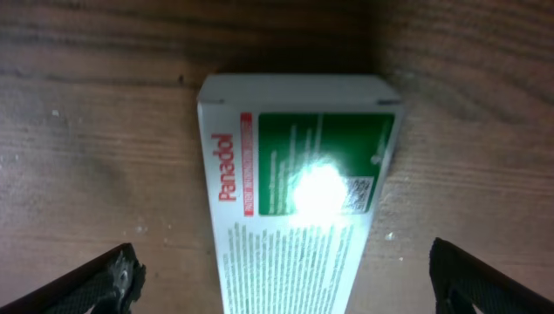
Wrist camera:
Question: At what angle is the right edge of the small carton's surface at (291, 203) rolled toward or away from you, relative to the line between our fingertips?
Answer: 3° away

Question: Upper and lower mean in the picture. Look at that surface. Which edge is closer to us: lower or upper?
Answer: upper

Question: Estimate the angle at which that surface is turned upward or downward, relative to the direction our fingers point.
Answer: 8° down

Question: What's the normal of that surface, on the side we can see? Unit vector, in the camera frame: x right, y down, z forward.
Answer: (0.06, 0.54, -0.84)

